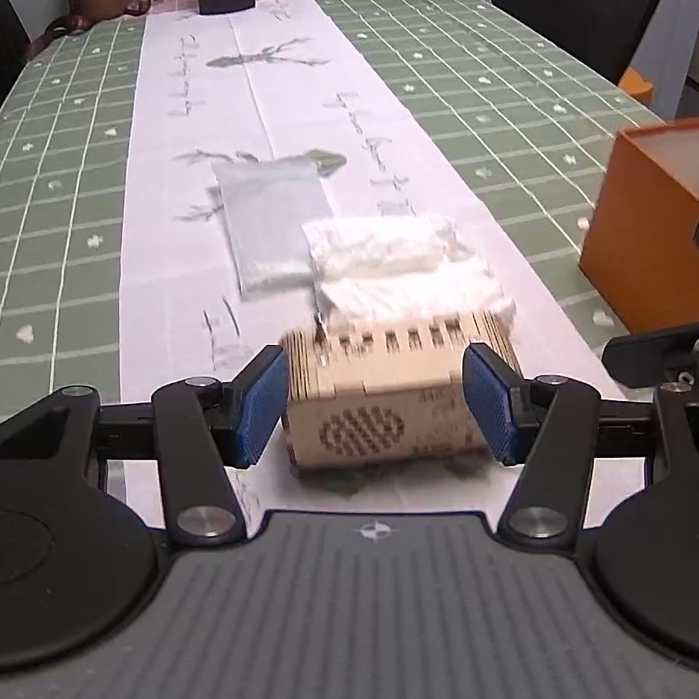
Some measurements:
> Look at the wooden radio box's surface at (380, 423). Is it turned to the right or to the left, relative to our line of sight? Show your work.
Normal (right, down, forward): (0.15, 0.74, -0.65)
Result: Right
